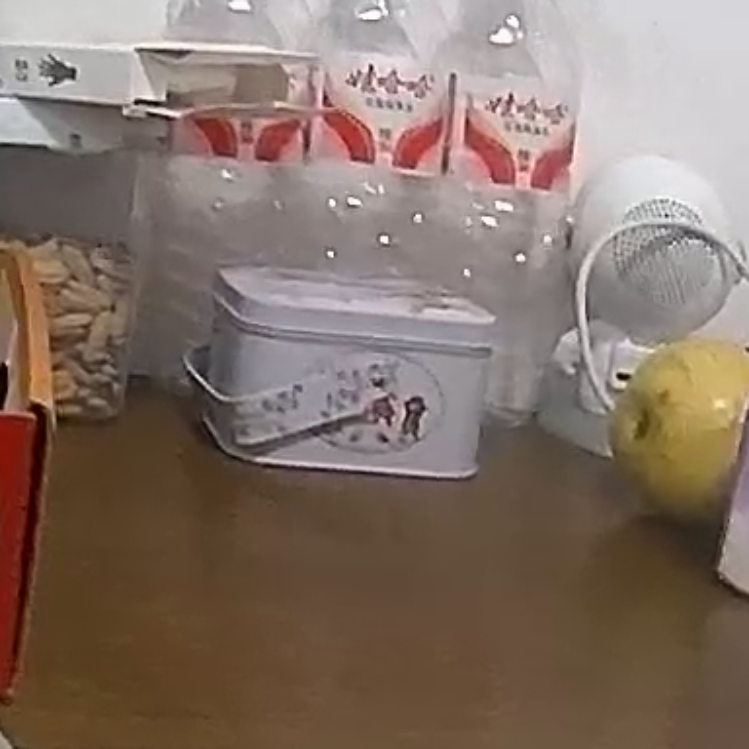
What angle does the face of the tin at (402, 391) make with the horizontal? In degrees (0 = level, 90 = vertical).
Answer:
86°
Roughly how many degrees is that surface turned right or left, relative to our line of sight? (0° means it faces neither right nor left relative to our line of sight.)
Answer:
right by 20°
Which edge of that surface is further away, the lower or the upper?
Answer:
lower
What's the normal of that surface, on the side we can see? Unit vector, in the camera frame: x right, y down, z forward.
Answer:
x=0.32, y=0.19, z=-0.93
